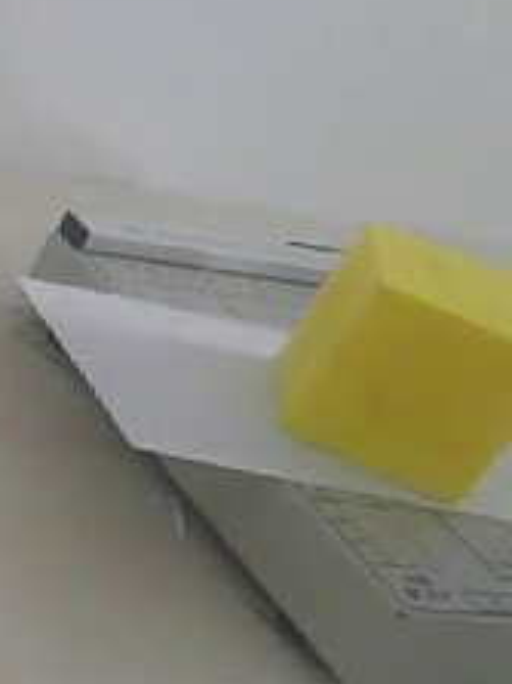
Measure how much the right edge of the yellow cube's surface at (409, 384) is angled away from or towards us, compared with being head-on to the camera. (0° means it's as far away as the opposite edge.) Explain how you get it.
Normal (right, down, forward): (-0.09, 0.40, -0.91)
Result: towards by 1 deg
